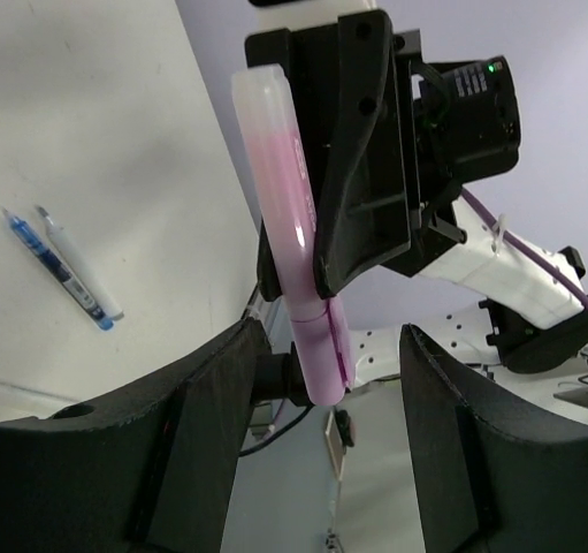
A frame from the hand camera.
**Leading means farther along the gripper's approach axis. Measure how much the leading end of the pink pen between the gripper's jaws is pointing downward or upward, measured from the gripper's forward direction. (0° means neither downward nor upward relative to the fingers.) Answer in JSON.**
{"direction": "up", "degrees": 65}

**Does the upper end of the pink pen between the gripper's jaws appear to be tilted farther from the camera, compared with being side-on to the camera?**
No.

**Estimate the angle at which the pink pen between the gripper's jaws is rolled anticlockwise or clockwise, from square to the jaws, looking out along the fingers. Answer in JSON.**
{"direction": "anticlockwise", "degrees": 11}

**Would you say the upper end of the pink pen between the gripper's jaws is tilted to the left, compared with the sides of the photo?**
Yes.

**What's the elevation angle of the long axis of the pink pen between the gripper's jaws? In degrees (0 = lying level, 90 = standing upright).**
3°.

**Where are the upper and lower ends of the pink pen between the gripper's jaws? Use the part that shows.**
(255,67) and (332,404)

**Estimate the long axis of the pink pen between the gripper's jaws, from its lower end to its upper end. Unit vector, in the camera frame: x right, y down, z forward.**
[-0.21, -0.90, -0.39]

